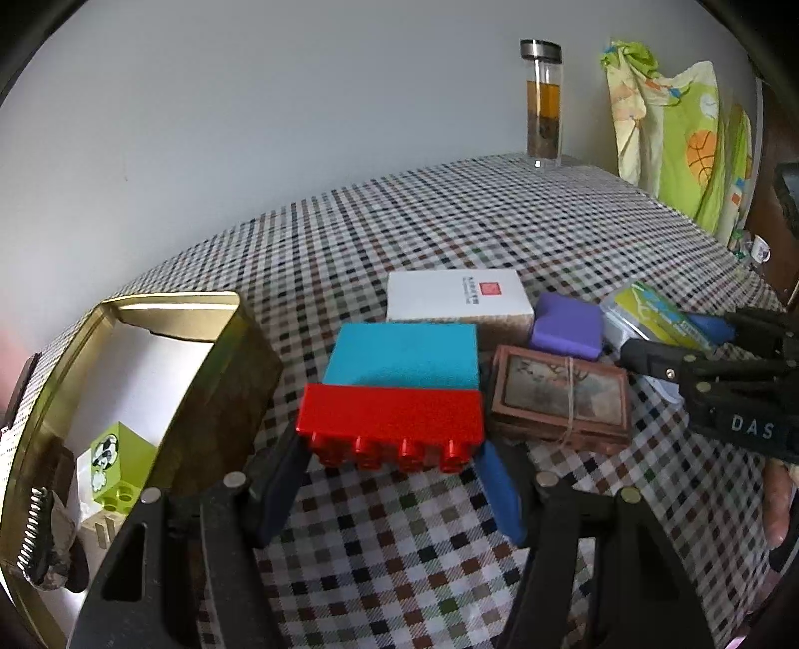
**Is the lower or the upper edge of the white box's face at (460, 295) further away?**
upper

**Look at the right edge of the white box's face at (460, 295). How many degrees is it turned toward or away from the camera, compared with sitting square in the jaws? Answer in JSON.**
{"direction": "toward", "degrees": 8}

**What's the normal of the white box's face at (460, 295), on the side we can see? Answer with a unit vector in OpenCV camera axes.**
(-0.10, -0.70, -0.71)

